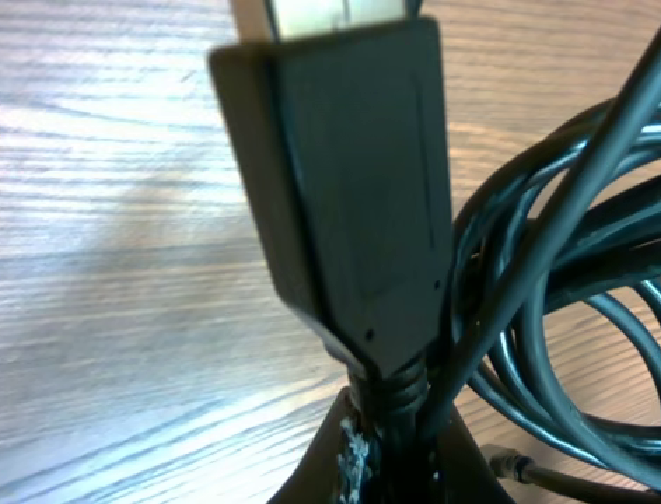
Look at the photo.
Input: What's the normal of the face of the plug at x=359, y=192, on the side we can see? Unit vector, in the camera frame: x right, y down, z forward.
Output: x=0.55, y=0.25, z=-0.80
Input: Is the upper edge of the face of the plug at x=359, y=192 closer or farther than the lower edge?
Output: Closer.
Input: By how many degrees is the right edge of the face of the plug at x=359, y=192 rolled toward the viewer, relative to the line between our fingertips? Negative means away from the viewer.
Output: -42
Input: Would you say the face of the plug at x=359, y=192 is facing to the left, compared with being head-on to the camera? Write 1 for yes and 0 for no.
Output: 0
